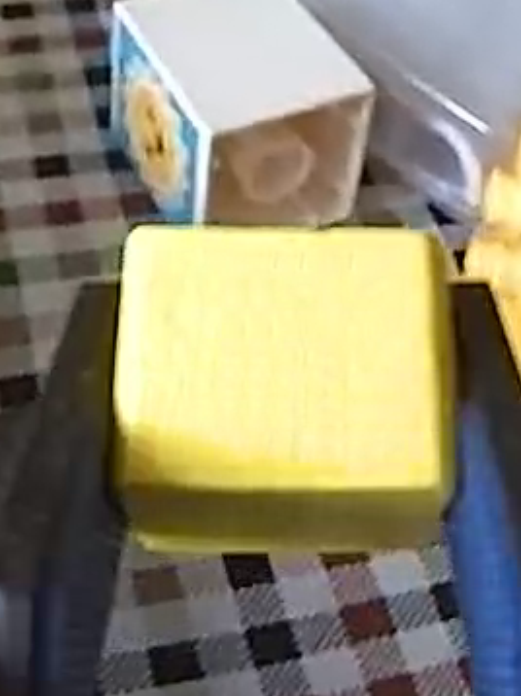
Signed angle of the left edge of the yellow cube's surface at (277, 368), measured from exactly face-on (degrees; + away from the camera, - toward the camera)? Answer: 2
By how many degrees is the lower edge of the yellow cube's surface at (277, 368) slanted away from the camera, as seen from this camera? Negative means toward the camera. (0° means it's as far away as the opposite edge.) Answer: -18
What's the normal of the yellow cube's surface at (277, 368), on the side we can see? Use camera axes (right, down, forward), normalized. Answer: x=-0.04, y=-0.33, z=-0.94
